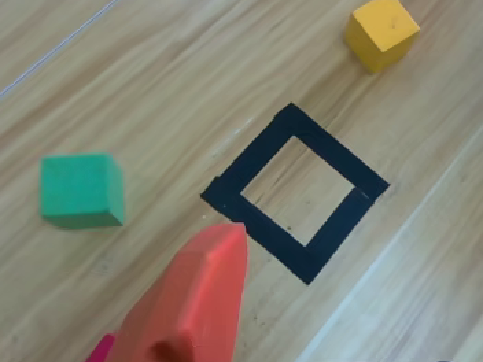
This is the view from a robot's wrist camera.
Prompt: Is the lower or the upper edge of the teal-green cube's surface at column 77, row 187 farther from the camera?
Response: Upper

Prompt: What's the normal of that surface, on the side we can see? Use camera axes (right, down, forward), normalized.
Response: (-0.04, -0.28, -0.96)

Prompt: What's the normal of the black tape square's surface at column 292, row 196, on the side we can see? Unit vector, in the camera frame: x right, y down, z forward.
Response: (-0.02, -0.28, -0.96)

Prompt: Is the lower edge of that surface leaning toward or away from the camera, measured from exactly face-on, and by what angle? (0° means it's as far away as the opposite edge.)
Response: Toward by 15 deg

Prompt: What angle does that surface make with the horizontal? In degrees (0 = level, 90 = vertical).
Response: 0 deg

